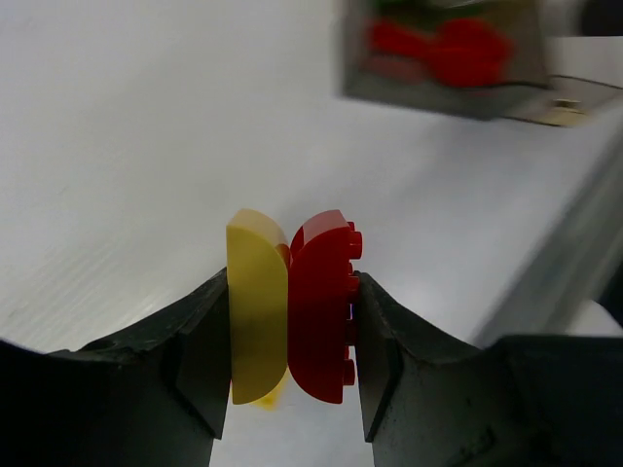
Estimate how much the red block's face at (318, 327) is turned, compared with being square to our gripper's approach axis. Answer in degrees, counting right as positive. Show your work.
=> Normal (right, down, forward): (0.00, 0.22, -0.98)
Fingers: (0.01, -0.77, 0.64)
Result: 1
